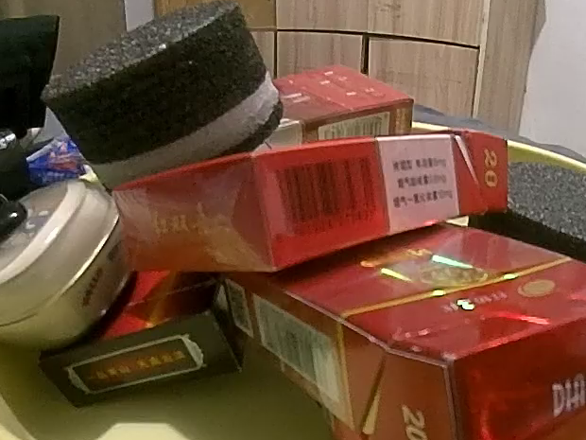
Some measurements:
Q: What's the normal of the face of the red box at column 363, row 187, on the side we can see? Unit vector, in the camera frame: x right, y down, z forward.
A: x=0.67, y=-0.04, z=-0.74
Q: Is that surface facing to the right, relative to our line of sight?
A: Yes
